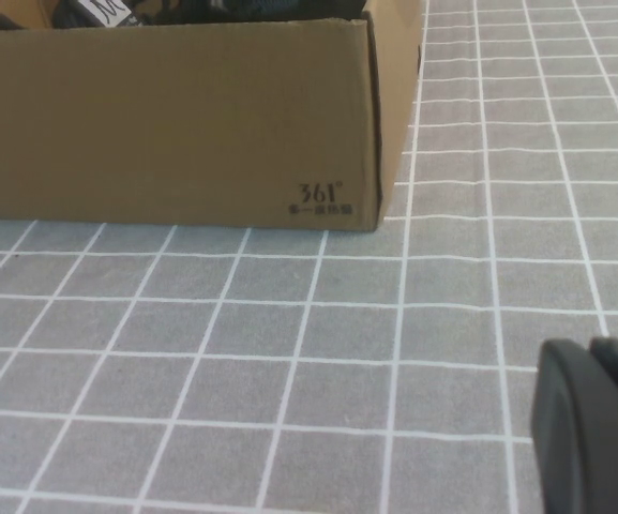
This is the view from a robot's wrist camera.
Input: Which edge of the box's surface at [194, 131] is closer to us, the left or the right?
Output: Right
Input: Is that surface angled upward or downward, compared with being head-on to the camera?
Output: Down
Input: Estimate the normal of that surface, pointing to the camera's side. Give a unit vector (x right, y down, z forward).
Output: [-0.20, 0.68, -0.71]
